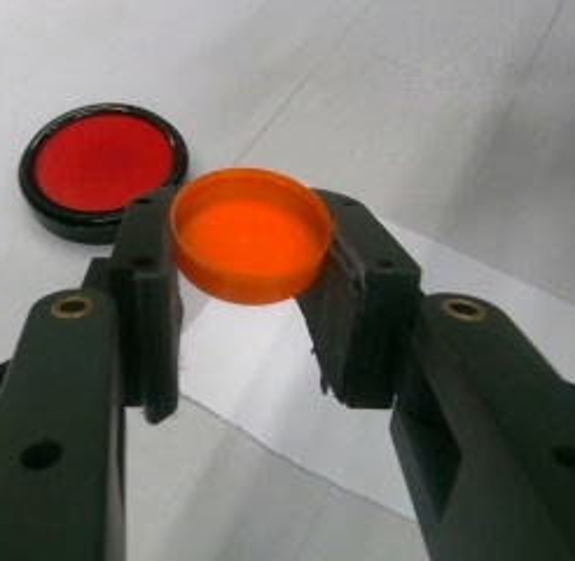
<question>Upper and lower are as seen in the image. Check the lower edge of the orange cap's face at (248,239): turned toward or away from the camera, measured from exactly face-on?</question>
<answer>Toward.</answer>
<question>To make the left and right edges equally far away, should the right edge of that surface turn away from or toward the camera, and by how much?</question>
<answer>Turn it toward the camera by 4°.</answer>
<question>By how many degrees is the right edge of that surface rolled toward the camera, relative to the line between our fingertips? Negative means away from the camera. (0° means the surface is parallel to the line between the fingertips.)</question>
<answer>1</answer>
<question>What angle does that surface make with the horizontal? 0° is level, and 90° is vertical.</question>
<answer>3°.</answer>
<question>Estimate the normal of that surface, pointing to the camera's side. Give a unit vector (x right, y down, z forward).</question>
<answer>[0.12, -0.57, -0.81]</answer>
